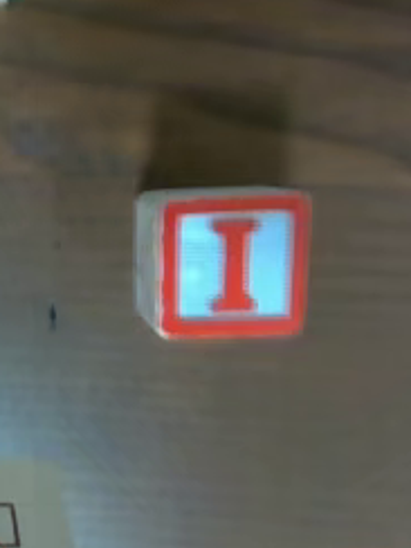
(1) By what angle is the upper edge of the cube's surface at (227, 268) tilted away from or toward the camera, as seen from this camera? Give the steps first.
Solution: Normal (right, down, forward): (0.24, 0.14, -0.96)
Result: toward the camera by 8 degrees
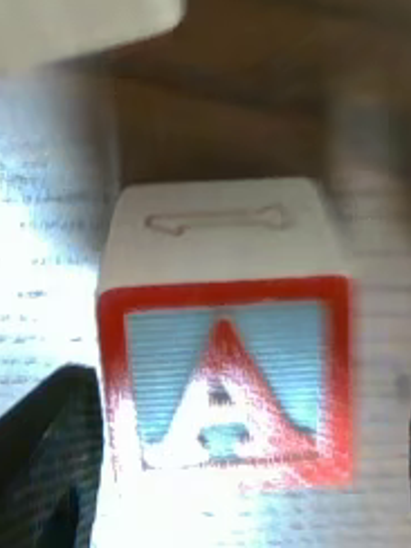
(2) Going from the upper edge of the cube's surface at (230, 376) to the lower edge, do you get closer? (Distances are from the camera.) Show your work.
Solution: Normal (right, down, forward): (0.03, 0.43, -0.90)
Result: no
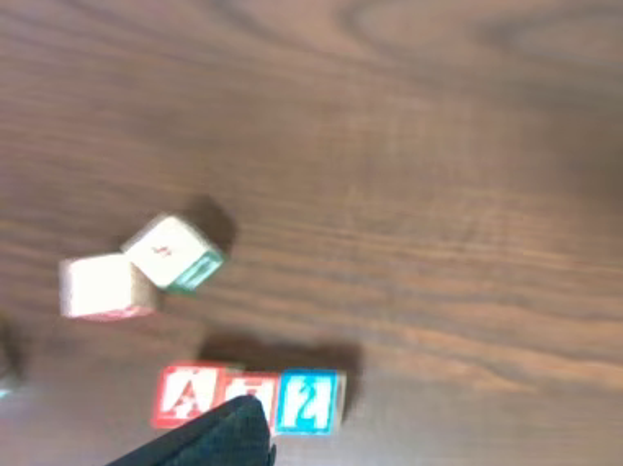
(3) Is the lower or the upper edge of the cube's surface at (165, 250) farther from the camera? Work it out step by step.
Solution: Normal (right, down, forward): (-0.25, -0.25, -0.94)
Result: the upper edge
